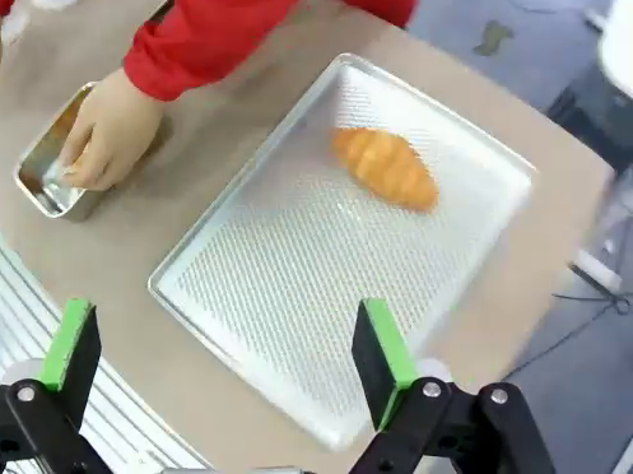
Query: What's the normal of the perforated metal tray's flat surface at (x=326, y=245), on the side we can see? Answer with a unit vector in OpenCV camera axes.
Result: (-0.07, -0.23, -0.97)
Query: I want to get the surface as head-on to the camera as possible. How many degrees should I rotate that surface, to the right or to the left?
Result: turn it 3° to the right
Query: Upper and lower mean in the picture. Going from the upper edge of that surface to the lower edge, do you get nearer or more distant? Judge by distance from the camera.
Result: nearer
